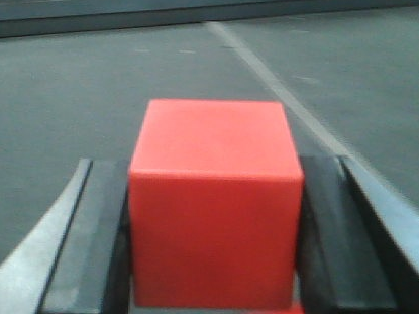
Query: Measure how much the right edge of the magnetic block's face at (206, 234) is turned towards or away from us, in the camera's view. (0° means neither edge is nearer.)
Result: 1° towards us
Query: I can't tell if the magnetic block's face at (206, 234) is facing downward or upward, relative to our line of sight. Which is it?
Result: Downward
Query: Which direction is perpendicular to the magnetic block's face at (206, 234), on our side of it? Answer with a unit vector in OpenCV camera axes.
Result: (-0.01, 0.52, -0.86)
